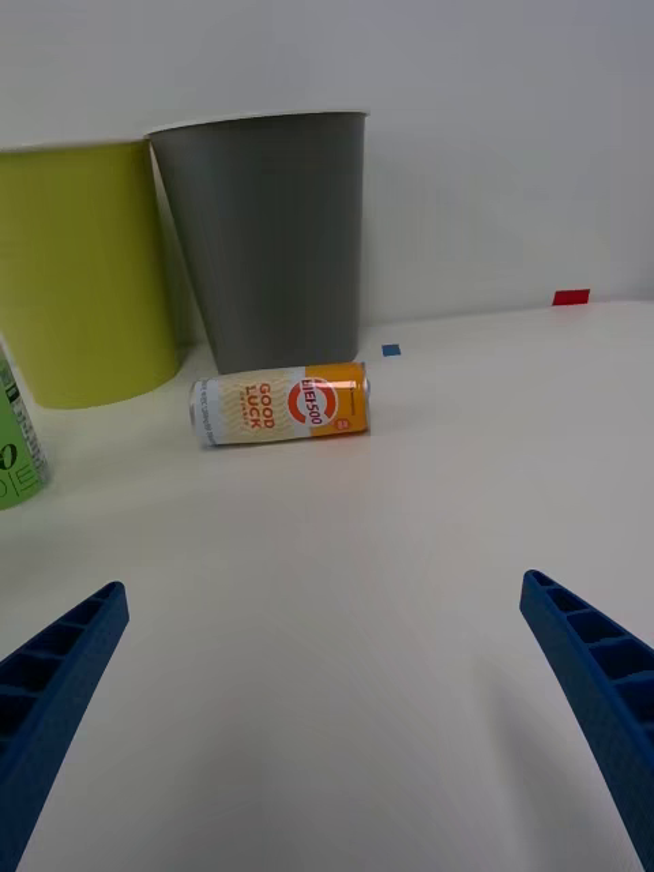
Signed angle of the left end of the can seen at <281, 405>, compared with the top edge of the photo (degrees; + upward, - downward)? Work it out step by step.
Ends: left <191, 418>; right <369, 393>
Result: -8

